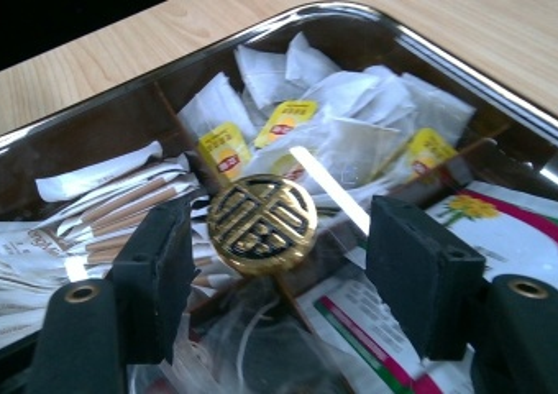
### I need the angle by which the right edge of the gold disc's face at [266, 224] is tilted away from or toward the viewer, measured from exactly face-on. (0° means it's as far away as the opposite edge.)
7° toward.

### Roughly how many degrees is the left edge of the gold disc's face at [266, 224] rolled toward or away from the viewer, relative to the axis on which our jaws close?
9° away.

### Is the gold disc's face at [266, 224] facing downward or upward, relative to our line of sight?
Up.

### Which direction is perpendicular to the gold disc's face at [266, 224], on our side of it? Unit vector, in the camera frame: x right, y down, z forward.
[-0.08, -0.57, -0.82]

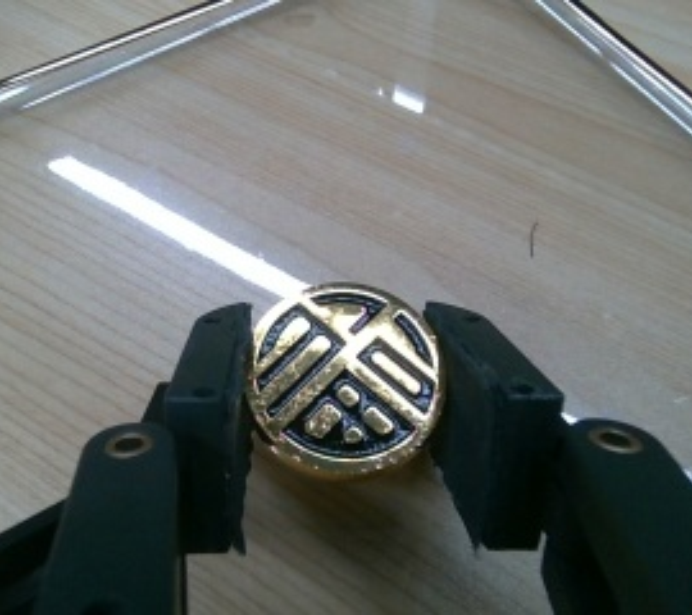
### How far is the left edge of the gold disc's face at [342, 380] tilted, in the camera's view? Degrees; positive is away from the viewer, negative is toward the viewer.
-4

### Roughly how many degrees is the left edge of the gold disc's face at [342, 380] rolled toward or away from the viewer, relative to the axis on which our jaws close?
2° away.

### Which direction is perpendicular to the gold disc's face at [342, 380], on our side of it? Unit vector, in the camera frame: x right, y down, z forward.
[0.06, -0.47, -0.88]

